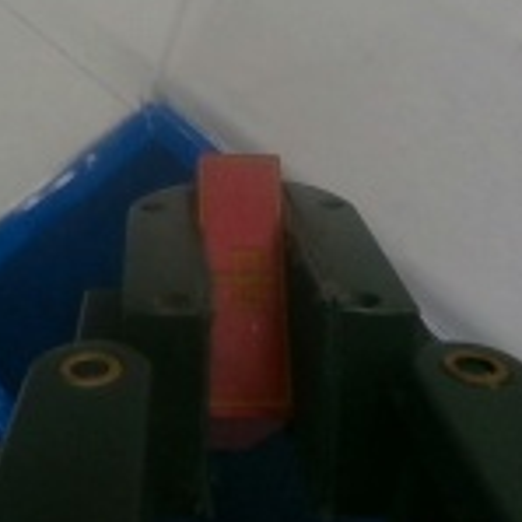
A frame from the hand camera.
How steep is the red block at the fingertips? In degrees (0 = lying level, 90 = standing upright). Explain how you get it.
Ends: lower (257, 446); upper (240, 154)
Axis, upper to lower (right, down, forward): x=0.06, y=0.93, z=-0.37
Up: x=0.09, y=-0.40, z=-0.91
Result: 2°
